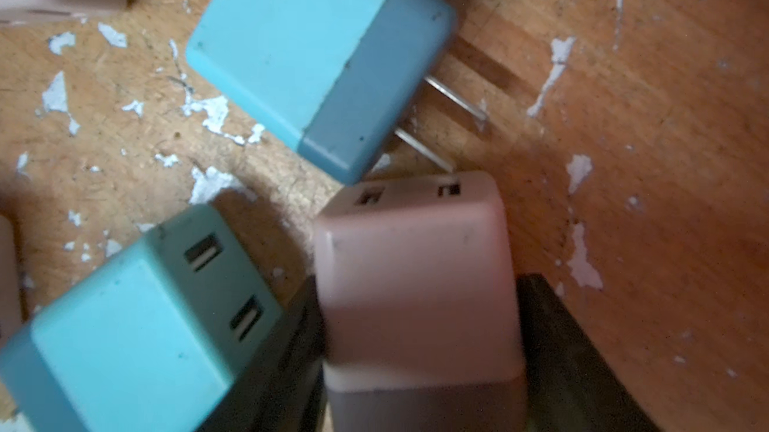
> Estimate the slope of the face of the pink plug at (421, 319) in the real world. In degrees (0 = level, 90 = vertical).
5°
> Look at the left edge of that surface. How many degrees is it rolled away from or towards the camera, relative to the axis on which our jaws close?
0°
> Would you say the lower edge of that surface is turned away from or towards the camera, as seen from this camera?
Away
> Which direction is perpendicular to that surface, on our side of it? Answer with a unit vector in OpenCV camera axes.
x=-0.10, y=0.33, z=-0.94
